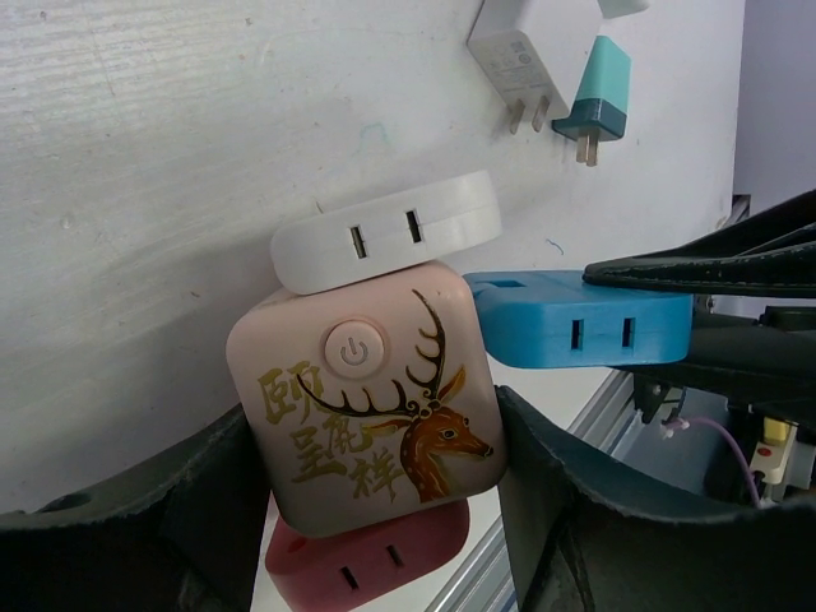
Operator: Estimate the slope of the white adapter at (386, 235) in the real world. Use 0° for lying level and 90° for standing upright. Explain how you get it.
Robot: Ends: left (274, 267); right (497, 204)
Axis, right to left (right, down, forward): [-0.96, 0.28, -0.06]
Up: [0.72, 0.14, -0.68]
Result: 37 degrees.
